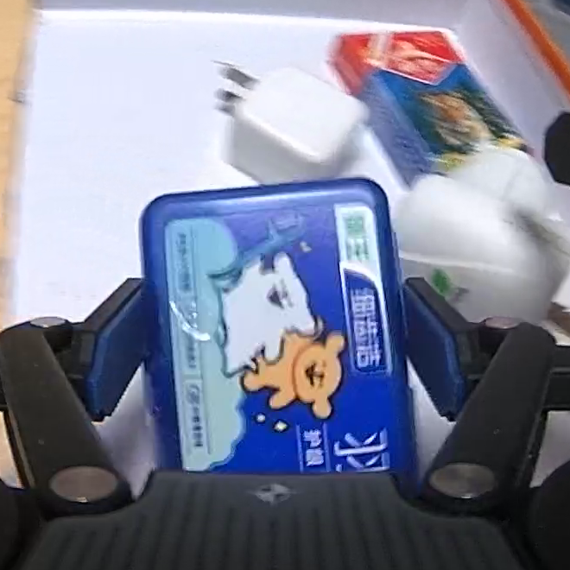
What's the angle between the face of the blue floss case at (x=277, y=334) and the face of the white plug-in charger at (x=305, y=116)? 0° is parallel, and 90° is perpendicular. 12°
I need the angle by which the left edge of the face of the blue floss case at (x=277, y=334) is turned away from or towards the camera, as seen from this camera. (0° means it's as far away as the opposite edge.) Towards the camera by 1°
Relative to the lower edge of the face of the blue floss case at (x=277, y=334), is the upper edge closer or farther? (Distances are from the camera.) Farther
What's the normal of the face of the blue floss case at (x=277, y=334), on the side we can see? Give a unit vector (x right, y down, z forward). [0.03, -0.33, -0.94]
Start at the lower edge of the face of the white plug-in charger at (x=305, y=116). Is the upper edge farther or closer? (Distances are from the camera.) Farther
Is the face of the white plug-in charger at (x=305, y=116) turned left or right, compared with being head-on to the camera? Right
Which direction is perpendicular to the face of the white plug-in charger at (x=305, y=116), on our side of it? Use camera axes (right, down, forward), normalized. [0.20, -0.45, -0.87]
